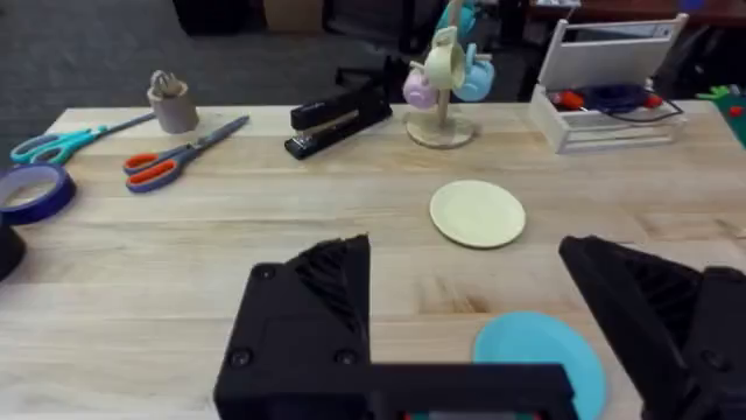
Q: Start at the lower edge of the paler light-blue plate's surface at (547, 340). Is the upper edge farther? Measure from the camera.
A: yes
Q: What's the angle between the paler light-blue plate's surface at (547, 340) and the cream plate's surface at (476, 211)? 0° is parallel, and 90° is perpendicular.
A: 0 degrees
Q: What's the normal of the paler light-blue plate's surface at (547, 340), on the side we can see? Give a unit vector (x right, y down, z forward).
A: [-0.03, -0.69, -0.72]
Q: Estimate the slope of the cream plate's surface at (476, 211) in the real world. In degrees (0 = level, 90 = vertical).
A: 2 degrees
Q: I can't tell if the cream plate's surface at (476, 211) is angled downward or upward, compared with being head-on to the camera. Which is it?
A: up
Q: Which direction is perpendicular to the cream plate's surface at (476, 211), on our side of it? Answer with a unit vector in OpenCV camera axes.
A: [-0.04, -0.69, -0.72]
